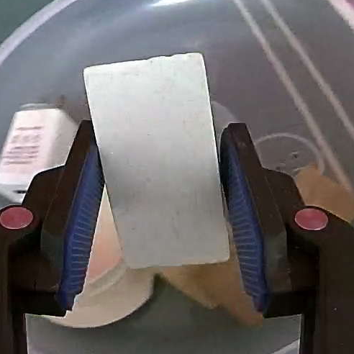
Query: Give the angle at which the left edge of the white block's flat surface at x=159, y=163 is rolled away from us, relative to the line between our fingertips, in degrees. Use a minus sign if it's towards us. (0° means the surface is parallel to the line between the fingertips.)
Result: 4
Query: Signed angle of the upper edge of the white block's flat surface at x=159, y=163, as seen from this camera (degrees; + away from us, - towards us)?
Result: -24
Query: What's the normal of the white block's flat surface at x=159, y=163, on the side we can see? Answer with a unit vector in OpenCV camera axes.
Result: (-0.03, 0.44, -0.90)
